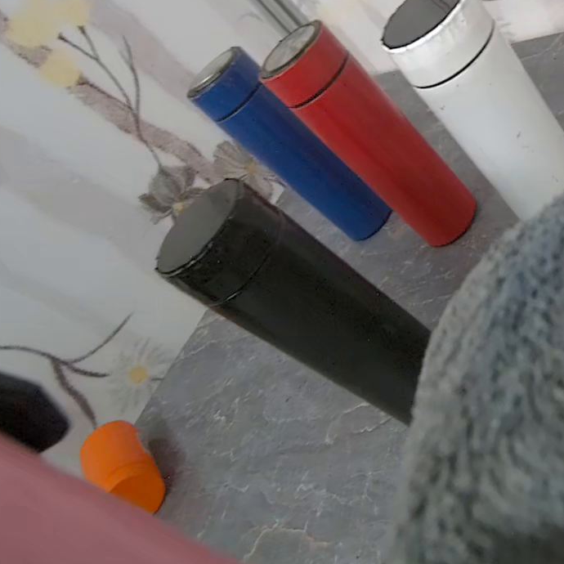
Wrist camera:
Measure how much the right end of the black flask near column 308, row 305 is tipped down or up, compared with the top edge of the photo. 36 deg down
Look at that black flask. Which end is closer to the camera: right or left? the left end
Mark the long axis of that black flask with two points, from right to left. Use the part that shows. column 427, row 392 and column 179, row 211
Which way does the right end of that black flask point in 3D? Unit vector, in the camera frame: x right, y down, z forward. [0.72, 0.54, 0.44]
